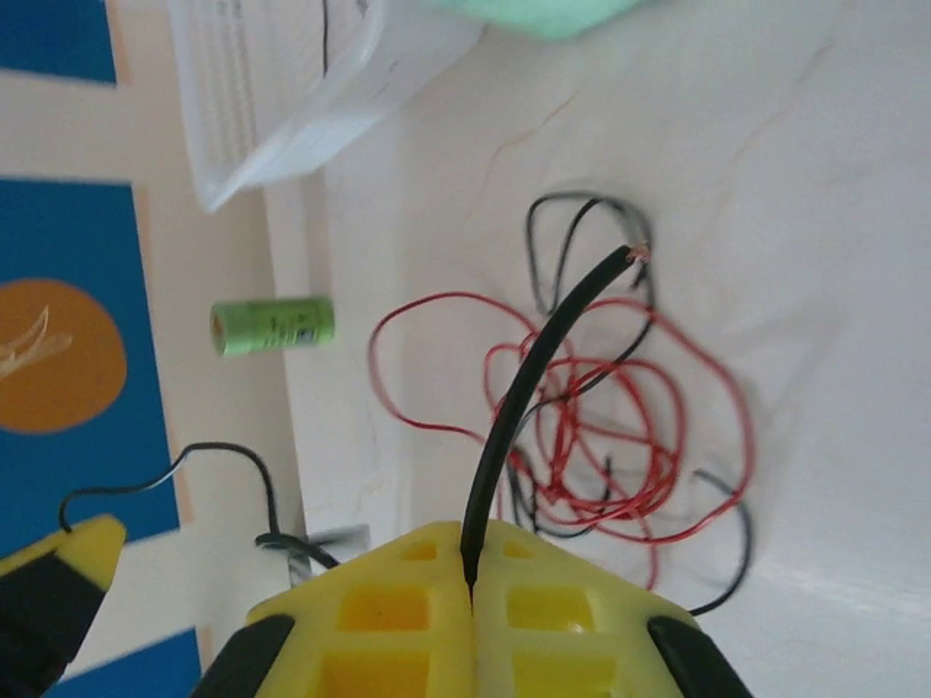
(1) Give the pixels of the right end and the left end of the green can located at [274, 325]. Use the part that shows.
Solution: [333, 321] and [211, 328]
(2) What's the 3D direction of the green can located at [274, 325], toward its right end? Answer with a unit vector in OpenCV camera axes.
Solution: [0.79, -0.08, 0.61]
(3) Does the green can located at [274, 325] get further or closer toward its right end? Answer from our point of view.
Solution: Further
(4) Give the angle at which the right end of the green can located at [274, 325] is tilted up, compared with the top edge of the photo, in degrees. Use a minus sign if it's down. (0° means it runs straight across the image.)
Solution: 3
